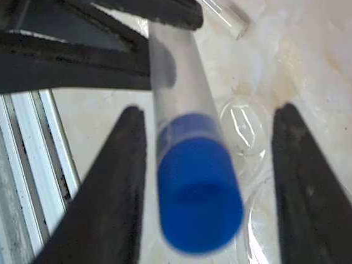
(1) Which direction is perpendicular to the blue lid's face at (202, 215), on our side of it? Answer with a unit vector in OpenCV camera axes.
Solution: [0.06, 0.43, -0.90]
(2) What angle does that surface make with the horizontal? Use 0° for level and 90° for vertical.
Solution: 29°
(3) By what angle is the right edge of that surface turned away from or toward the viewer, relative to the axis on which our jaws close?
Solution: Away by 6°
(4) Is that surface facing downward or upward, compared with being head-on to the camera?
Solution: Down
